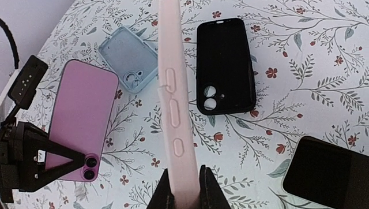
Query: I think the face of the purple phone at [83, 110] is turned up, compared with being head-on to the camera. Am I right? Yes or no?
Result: no
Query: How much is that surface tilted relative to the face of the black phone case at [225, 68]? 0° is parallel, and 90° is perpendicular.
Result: 66 degrees
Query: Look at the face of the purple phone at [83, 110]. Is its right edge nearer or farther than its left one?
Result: farther
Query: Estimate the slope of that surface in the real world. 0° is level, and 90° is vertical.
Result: 64 degrees
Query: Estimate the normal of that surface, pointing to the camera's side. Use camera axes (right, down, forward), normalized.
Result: [0.63, 0.16, -0.76]
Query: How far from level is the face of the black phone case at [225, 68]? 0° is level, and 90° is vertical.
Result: 2 degrees
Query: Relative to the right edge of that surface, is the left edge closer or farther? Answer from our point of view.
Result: farther
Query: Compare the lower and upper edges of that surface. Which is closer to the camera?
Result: lower
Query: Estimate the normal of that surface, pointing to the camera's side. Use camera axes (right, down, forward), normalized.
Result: [-0.34, -0.32, -0.89]
